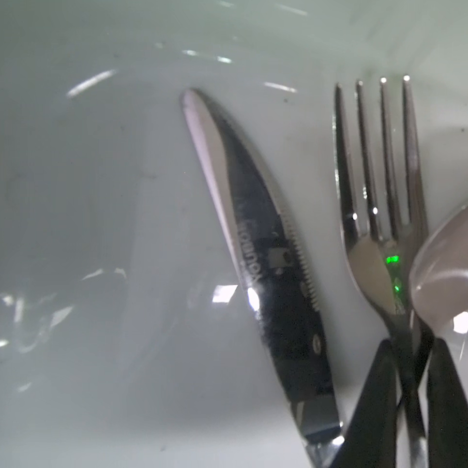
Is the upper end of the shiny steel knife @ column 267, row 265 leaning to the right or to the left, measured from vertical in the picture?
To the left

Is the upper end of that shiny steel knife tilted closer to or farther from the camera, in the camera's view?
Closer to the camera

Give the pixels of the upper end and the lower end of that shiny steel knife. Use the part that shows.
column 205, row 86 and column 335, row 459

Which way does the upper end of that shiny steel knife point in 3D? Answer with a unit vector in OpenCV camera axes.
x=-0.35, y=-0.92, z=-0.20

